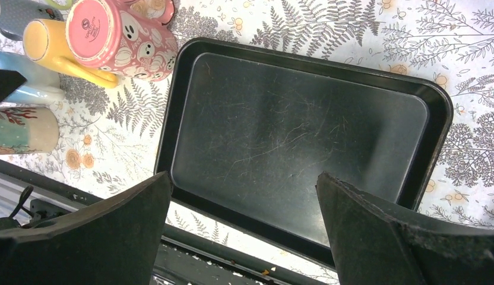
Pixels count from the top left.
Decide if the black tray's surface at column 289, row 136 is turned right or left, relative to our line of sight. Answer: left
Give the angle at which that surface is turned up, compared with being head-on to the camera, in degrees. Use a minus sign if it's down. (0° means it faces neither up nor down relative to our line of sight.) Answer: -3
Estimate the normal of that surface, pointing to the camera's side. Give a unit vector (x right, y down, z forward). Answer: x=-0.34, y=0.07, z=-0.94
